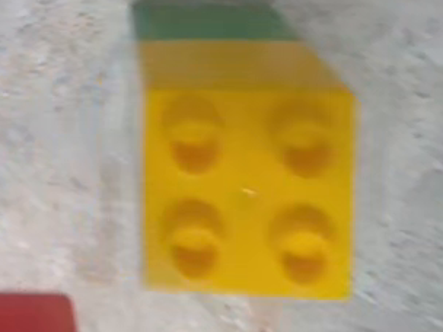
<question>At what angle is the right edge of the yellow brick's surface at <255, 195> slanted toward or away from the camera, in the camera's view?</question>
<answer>10 deg away from the camera</answer>
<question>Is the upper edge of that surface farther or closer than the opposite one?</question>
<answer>Closer</answer>
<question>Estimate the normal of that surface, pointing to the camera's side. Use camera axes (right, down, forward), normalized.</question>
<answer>x=0.13, y=0.27, z=-0.95</answer>
